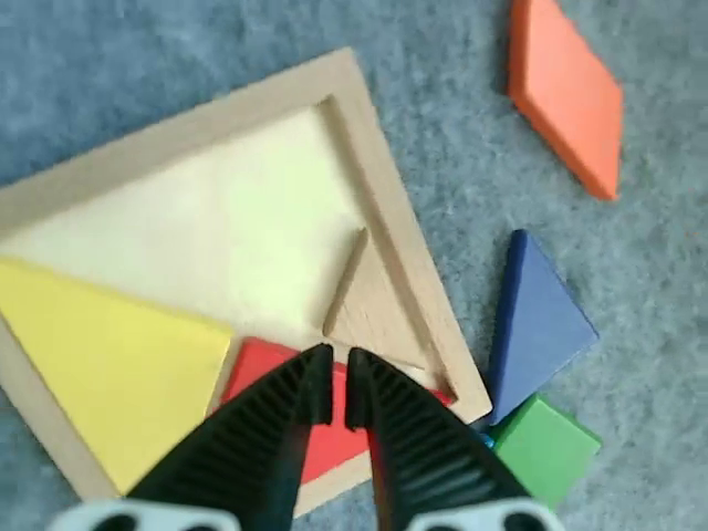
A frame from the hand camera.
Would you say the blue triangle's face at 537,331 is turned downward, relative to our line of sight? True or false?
True.
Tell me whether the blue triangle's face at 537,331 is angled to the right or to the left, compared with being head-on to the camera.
Right.
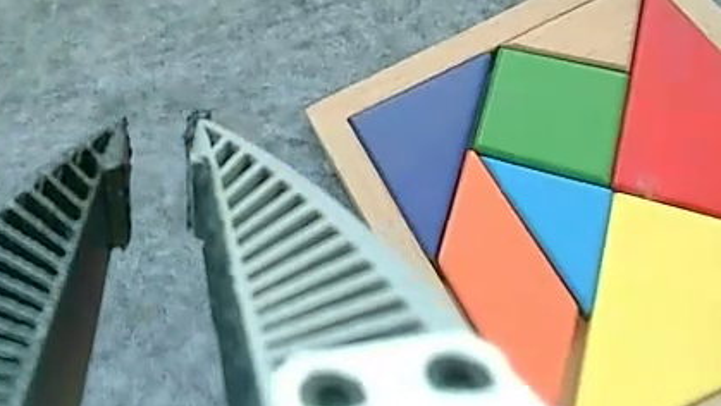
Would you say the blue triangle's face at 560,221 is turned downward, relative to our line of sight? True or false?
False.
